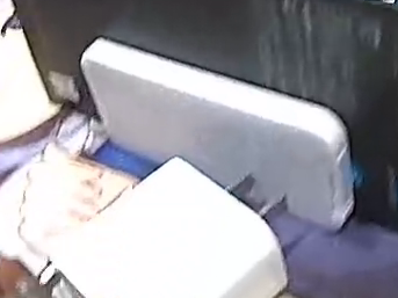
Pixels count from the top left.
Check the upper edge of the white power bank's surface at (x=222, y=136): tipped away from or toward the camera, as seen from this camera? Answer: toward
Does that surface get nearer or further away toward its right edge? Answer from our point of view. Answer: nearer
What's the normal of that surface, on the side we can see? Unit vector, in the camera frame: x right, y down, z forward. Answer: [-0.58, 0.62, -0.52]
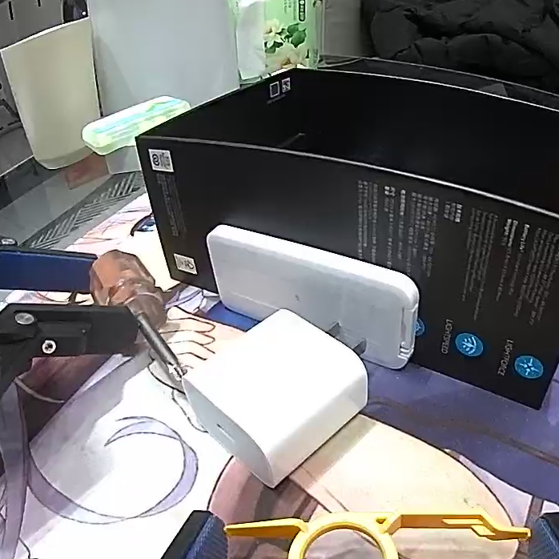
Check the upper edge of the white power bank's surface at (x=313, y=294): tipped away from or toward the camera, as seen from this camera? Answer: toward
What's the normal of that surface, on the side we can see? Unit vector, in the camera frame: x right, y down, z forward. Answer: [-0.56, 0.52, -0.64]
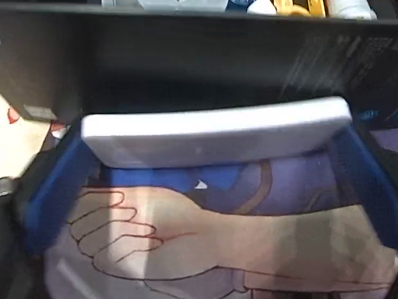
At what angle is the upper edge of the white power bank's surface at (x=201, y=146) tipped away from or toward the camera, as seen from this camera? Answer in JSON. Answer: {"direction": "toward", "degrees": 69}
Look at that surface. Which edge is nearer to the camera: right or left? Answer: left
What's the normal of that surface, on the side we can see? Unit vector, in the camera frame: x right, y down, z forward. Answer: [0.08, 0.93, -0.35]
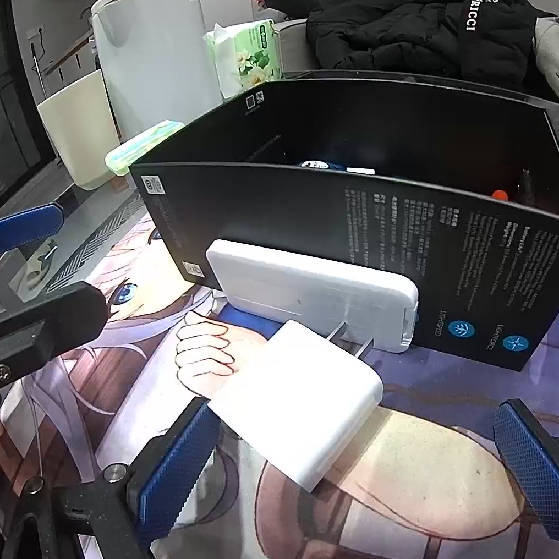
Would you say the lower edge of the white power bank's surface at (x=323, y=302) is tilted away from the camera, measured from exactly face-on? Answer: yep
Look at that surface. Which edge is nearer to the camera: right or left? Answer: right
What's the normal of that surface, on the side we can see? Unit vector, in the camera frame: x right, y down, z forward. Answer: [-0.47, 0.68, -0.57]
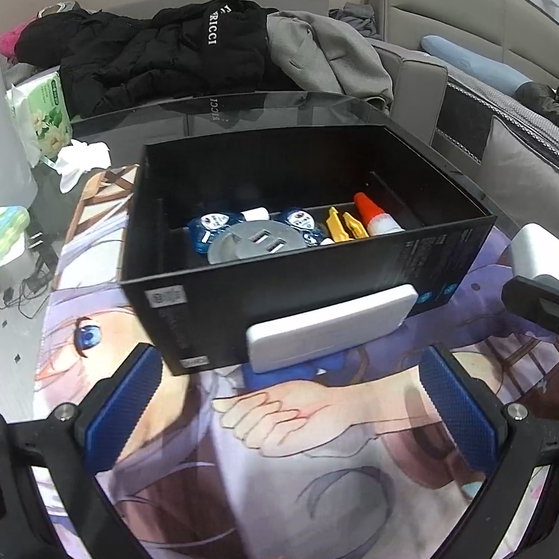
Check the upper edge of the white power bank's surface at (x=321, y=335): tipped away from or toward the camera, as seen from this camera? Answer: toward
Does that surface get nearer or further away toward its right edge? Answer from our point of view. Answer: further away
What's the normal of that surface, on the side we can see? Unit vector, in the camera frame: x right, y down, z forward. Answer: [0.29, 0.71, -0.64]
